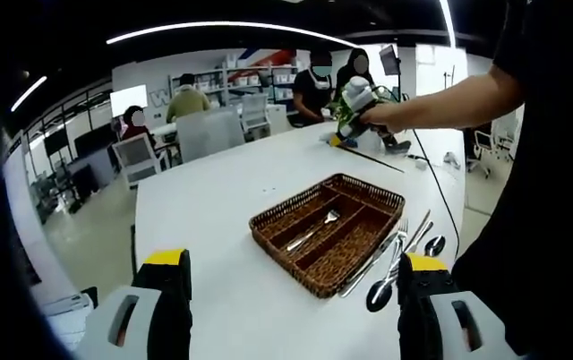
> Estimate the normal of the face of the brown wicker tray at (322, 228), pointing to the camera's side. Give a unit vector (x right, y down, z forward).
(-0.08, -0.87, -0.48)
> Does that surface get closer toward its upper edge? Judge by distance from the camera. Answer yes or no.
No
